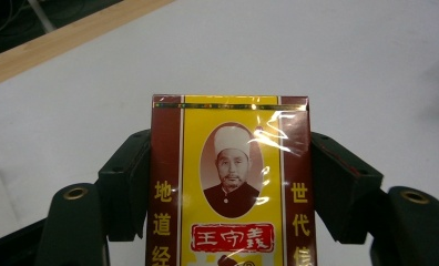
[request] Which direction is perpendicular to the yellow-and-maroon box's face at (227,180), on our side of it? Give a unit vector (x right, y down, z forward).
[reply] [0.06, -0.16, -0.99]
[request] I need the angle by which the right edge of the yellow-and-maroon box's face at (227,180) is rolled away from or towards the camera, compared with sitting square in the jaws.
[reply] 0°.
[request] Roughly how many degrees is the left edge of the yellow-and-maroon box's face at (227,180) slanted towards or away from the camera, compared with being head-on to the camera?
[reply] 5° towards the camera.
